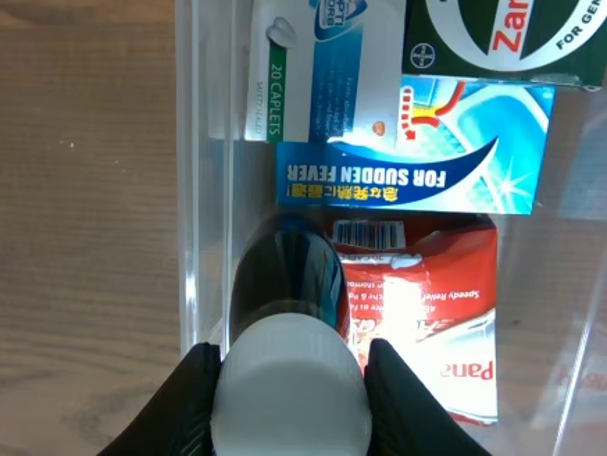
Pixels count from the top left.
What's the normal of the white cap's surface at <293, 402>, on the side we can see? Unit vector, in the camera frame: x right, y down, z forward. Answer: (0.13, -0.05, -0.99)
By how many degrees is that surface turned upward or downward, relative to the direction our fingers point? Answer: 32° up
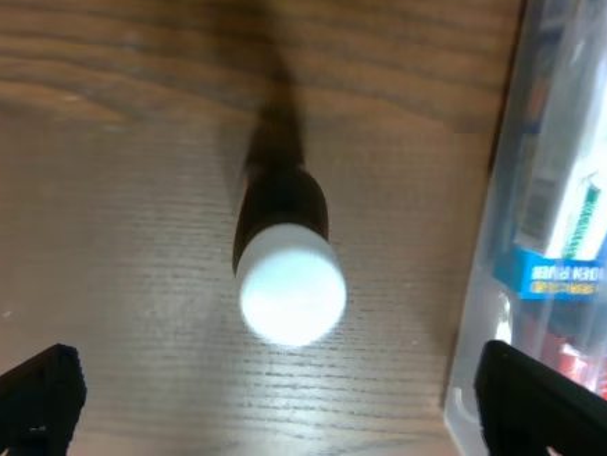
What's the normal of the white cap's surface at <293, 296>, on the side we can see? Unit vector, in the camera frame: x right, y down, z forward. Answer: (0.17, 0.30, -0.94)
